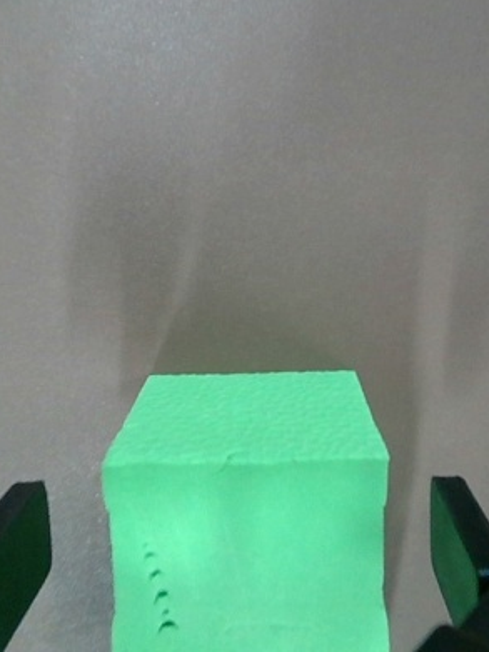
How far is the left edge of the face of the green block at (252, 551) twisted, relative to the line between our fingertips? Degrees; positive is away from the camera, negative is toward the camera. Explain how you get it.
Normal (right, down, forward): [-0.03, 0.20, -0.98]
Line between the fingertips: [1.00, -0.01, -0.05]
Result: -1

